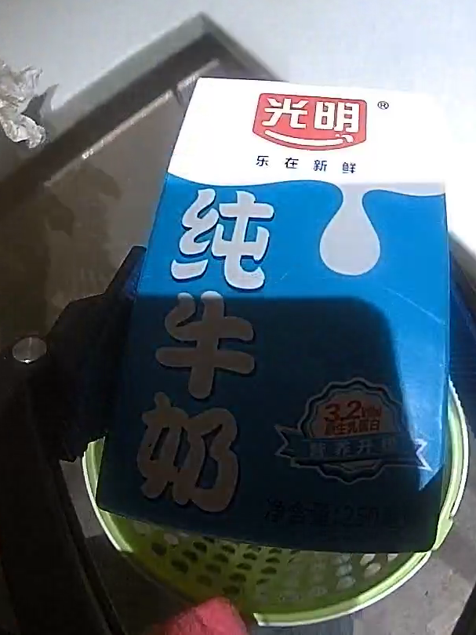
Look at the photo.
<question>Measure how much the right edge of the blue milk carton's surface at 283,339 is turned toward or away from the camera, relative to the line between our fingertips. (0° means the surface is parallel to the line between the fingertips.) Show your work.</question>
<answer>Normal (right, down, forward): (-0.09, -0.28, -0.95)
Line between the fingertips: (1.00, 0.02, -0.10)
Result: 0°.</answer>
